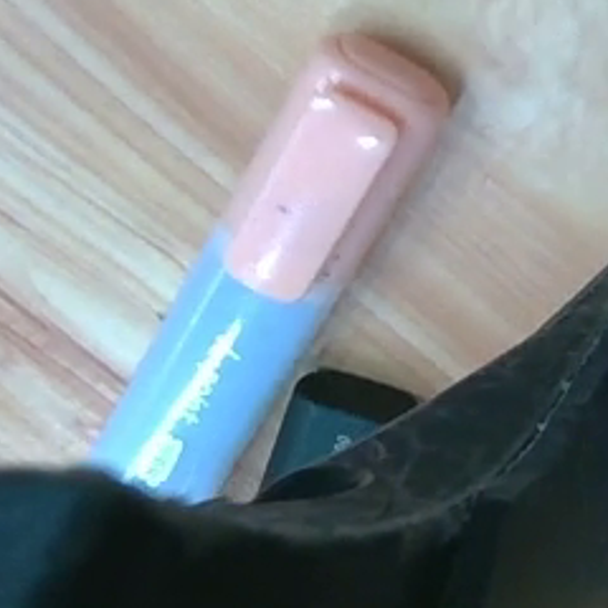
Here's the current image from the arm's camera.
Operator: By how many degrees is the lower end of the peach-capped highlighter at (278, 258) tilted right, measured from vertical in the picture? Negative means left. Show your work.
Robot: Ends: lower (147, 490); upper (396, 51)
Result: -30
